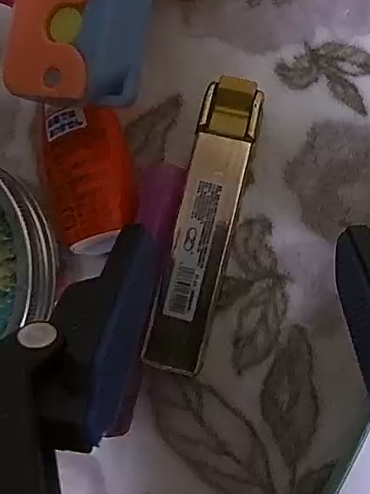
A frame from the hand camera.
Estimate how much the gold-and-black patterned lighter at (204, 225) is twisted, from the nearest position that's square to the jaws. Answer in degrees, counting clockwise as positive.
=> 15
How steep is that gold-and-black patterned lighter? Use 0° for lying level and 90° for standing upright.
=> 1 deg
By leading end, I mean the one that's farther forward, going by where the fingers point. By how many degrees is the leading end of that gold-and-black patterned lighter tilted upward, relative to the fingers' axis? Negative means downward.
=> 59
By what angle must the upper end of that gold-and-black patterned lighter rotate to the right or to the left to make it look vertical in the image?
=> turn it left by 14 deg
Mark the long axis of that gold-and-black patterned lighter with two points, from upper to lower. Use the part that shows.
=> (240, 78) and (169, 370)
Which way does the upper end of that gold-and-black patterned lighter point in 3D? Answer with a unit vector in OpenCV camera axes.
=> (0.24, -0.97, -0.03)
